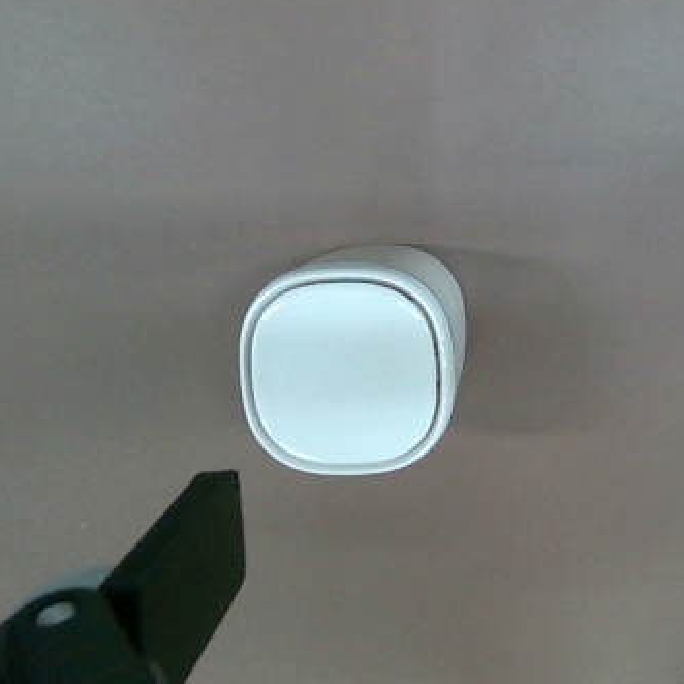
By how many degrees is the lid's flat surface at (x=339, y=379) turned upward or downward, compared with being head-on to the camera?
18 degrees down
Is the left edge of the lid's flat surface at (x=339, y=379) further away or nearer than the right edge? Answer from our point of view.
Further away
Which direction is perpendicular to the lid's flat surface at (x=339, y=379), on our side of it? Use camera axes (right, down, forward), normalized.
[-0.26, 0.26, -0.93]
